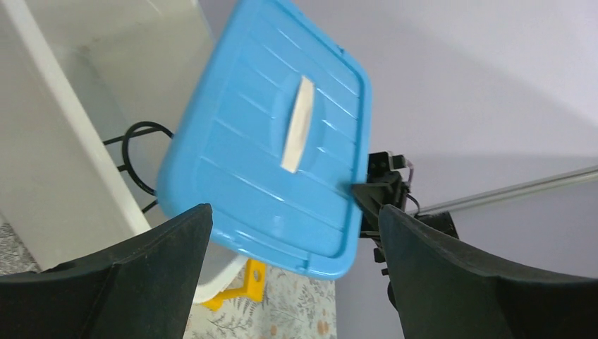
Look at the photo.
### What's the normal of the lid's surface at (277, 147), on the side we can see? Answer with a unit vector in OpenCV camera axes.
x=0.64, y=-0.25, z=-0.72

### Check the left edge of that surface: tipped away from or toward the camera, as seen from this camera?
Toward the camera

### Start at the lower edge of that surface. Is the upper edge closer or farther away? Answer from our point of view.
Farther away

